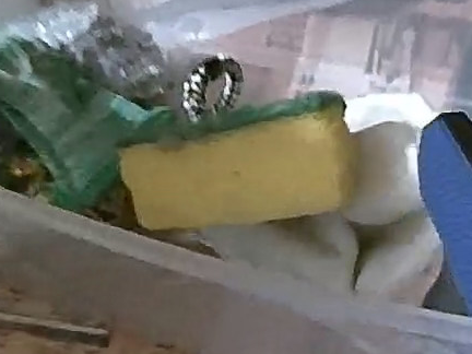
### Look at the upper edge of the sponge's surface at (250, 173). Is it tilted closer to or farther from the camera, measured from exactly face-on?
closer

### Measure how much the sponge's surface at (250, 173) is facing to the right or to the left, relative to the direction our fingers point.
25° left

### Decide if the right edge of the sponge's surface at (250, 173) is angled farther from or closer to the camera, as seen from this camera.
closer

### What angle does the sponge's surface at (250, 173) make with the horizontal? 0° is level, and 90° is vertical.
56°

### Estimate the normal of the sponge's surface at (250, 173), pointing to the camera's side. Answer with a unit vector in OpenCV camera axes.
x=-0.37, y=0.27, z=-0.89

